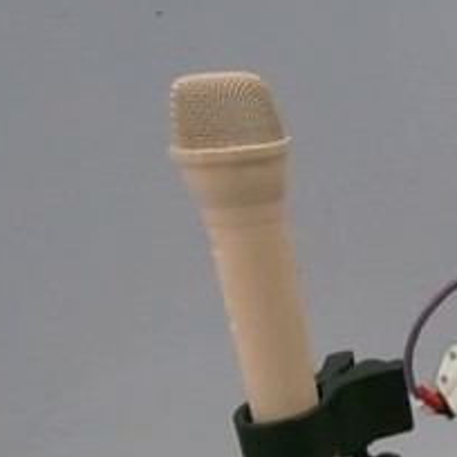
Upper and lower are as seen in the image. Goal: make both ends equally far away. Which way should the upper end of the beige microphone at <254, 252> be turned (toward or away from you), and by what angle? Turn it 17 degrees away from me.
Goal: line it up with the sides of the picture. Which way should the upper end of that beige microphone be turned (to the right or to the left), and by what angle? Turn it 13 degrees right.
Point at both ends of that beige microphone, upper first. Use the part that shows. <214, 74> and <292, 417>
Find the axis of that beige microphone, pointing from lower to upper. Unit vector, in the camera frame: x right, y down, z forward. x=-0.18, y=-0.95, z=-0.26
